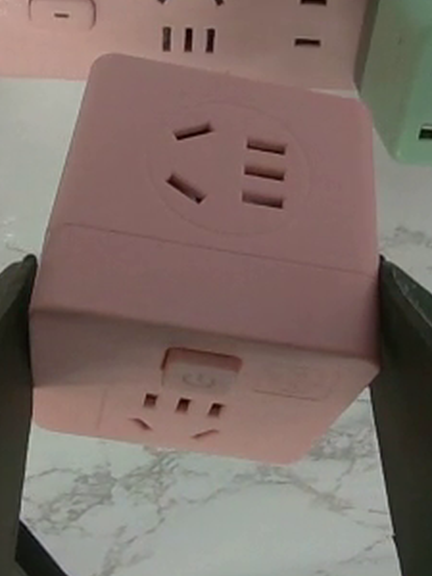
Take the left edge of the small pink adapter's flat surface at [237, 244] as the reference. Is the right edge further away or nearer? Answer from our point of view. Further away
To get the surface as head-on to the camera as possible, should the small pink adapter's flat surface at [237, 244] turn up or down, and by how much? Turn it down by 26°
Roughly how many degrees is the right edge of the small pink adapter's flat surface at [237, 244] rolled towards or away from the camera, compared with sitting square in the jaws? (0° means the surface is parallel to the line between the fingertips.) Away by 10°
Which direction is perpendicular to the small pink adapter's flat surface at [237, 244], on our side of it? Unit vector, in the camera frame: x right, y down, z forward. [0.17, -0.38, -0.91]
